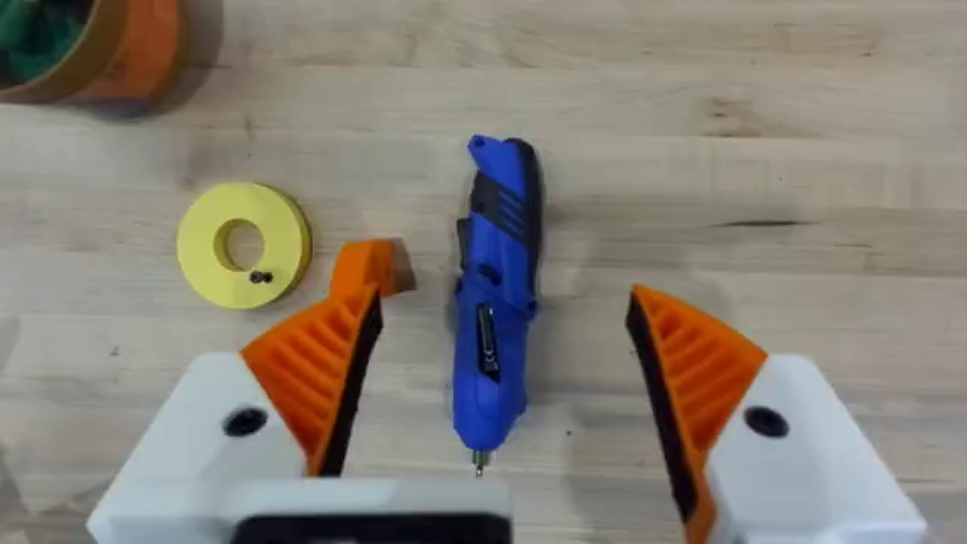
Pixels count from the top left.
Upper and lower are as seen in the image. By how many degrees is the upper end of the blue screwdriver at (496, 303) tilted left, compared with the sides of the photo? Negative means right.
-6
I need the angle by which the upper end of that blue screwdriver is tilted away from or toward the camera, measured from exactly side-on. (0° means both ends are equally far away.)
Toward by 3°
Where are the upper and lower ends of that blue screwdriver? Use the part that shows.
(513, 138) and (478, 476)
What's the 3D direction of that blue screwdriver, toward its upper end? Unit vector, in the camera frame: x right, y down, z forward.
(0.10, -0.99, 0.00)
